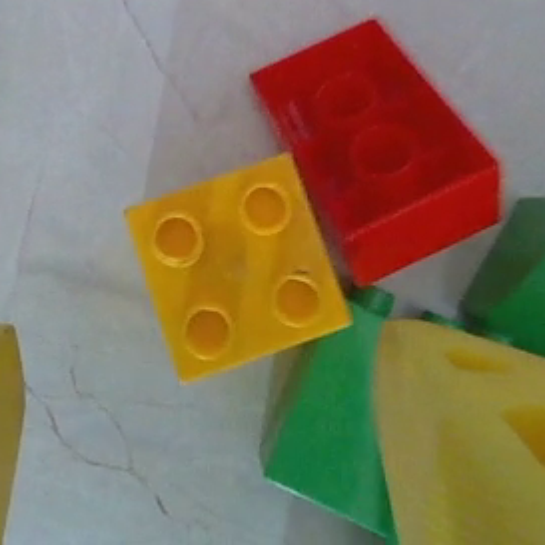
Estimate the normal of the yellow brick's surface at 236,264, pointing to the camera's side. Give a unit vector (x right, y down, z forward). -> (0.04, 0.09, -1.00)
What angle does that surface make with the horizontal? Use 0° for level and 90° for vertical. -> 2°
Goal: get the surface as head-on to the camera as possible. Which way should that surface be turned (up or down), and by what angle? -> Turn it 4° up
